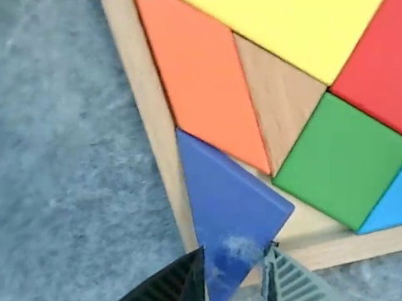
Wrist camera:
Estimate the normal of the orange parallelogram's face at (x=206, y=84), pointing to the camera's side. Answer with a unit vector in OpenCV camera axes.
(-0.14, 0.13, -0.98)

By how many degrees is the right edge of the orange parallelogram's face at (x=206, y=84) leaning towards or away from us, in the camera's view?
7° towards us.

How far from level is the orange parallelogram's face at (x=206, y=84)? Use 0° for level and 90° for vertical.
2°.

